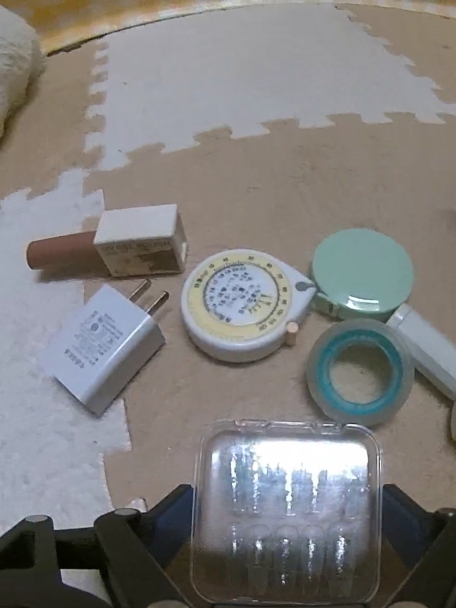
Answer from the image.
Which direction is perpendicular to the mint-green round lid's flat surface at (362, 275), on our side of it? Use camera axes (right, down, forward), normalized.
(-0.13, -0.49, -0.86)
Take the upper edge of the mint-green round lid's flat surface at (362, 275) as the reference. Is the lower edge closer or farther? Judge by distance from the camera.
Closer.
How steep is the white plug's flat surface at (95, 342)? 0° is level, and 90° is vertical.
2°.
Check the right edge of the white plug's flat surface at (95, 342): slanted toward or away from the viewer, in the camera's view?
Toward.
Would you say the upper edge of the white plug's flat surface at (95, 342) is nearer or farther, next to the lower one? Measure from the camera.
Farther.
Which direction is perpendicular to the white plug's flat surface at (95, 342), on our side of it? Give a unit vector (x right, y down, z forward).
(-0.08, -0.47, -0.88)
